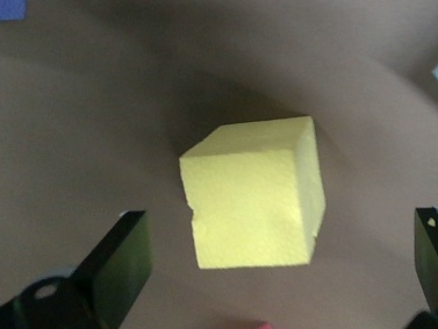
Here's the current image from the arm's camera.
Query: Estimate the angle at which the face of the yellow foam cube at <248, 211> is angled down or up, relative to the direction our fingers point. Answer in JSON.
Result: {"direction": "up", "degrees": 3}
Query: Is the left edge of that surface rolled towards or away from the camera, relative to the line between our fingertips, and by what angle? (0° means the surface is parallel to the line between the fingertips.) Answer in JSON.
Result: {"direction": "away", "degrees": 9}
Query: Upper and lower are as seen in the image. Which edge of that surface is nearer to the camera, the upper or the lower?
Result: The upper edge
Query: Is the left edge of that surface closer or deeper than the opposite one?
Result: Deeper
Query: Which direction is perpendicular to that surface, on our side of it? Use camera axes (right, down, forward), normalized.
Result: x=-0.33, y=0.29, z=-0.90
